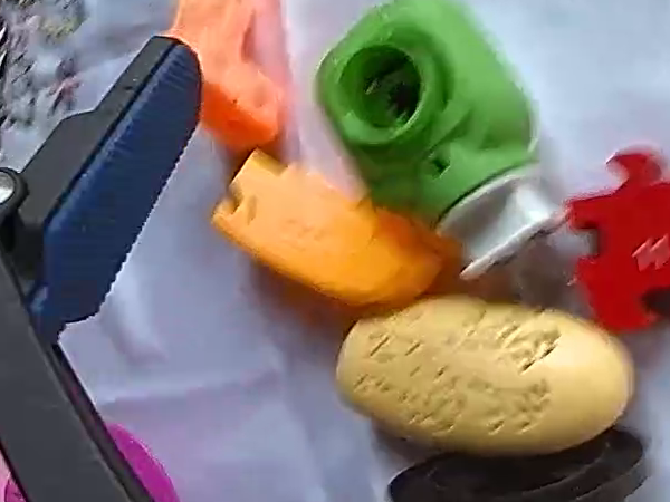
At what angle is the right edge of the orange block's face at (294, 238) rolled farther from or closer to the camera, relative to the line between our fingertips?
closer to the camera by 26°
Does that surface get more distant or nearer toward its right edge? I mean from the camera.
nearer
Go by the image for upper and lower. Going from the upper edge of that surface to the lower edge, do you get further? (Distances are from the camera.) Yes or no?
no
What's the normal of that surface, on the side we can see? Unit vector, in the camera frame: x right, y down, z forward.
[-0.58, -0.11, -0.81]
